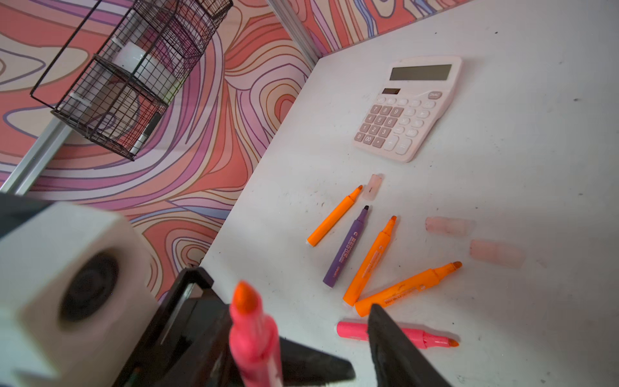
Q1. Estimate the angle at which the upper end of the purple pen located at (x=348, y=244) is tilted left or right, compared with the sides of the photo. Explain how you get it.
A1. Ends: upper (x=367, y=205); lower (x=327, y=285)
Result: 27° right.

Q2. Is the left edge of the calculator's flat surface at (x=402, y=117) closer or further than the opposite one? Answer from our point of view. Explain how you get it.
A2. Normal (right, down, forward): (-0.68, -0.36, -0.64)
Result: Further.

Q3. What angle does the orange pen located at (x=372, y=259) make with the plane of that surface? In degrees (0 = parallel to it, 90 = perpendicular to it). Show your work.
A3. Ends: lower (x=347, y=303); upper (x=395, y=216)
Axis, upper to lower (right, down, forward): (-0.54, 0.83, -0.13)
Other normal: (-0.68, -0.36, -0.64)
Result: 9°.

